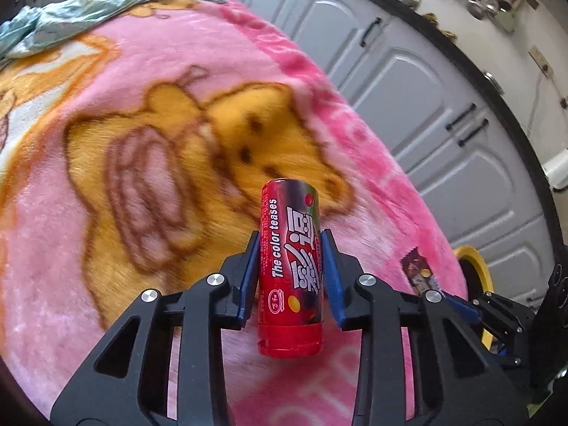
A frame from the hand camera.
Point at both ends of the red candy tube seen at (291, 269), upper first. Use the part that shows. (289, 179) and (293, 357)
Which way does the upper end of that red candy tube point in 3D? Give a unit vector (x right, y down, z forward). x=-0.01, y=-0.93, z=0.37
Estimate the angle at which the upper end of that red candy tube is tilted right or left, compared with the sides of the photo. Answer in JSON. {"direction": "left", "degrees": 1}
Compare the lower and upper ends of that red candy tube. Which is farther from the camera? Upper
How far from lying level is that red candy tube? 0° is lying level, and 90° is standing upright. 2°
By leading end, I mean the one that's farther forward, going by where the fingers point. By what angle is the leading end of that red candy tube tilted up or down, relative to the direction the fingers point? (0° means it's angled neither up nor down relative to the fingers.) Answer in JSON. {"direction": "up", "degrees": 46}
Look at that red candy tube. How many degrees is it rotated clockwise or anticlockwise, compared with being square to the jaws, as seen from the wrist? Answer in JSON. {"direction": "anticlockwise", "degrees": 1}
